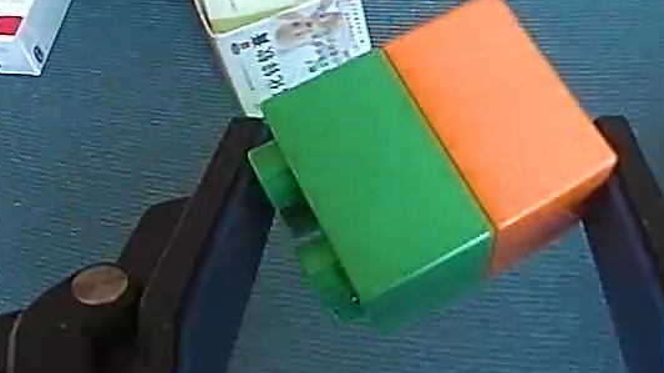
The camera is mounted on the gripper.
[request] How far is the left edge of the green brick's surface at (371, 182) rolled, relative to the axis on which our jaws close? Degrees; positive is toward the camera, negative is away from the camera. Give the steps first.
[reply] Normal (right, down, forward): (-0.12, -0.34, -0.93)
Line between the fingertips: (0.99, 0.02, -0.11)
Result: -1
